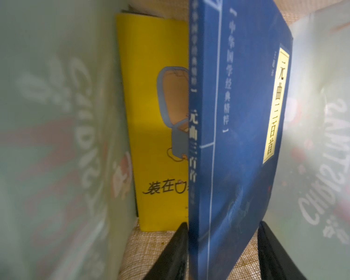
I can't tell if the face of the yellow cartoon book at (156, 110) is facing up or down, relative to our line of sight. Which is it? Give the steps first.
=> Normal (right, down, forward): x=-0.13, y=0.32, z=-0.94
Result: Down
